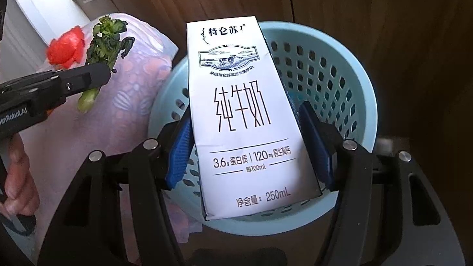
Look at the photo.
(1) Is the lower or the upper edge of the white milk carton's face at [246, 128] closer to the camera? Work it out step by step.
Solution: Normal (right, down, forward): [-0.02, -0.34, -0.94]
Result: lower
